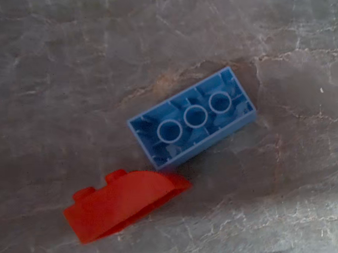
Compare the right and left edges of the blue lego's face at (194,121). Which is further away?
The left edge.
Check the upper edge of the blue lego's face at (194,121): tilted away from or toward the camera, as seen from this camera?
Away from the camera.
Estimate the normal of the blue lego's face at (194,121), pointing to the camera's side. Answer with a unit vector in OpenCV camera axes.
(-0.33, -0.13, -0.93)
